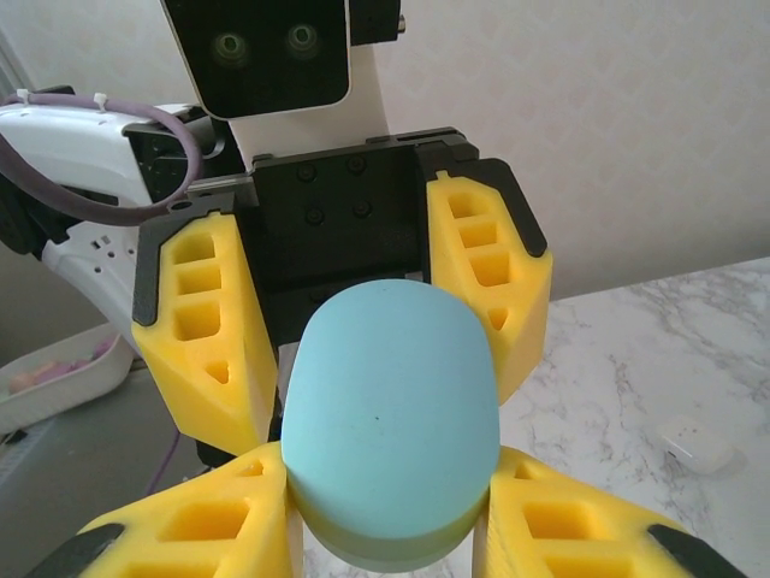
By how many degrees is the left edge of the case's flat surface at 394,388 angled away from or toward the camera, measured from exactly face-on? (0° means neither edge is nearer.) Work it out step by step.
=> Normal (right, down, forward): (-0.02, -0.69, -0.72)
Result: away from the camera by 1 degree
